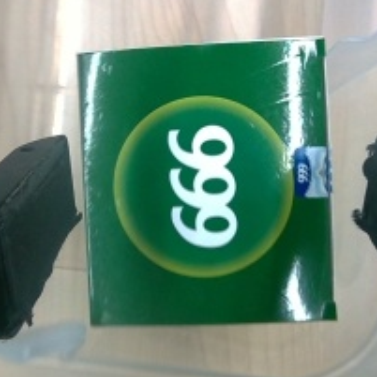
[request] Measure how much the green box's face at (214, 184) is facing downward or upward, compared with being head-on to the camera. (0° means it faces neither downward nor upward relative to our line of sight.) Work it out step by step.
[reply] Normal (right, down, forward): [-0.08, 0.05, -1.00]
Result: Down by 2°
